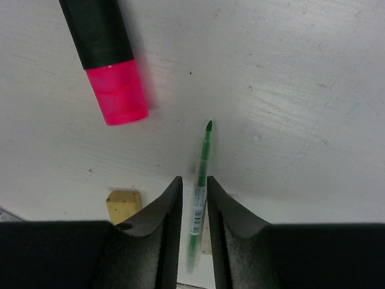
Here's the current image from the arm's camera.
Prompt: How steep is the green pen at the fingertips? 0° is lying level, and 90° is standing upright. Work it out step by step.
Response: Ends: upper 209,120; lower 190,267
Axis, lower to upper (right, down, forward): (0.09, -0.89, -0.44)
Up: (-0.09, 0.48, -0.87)
Result: 3°

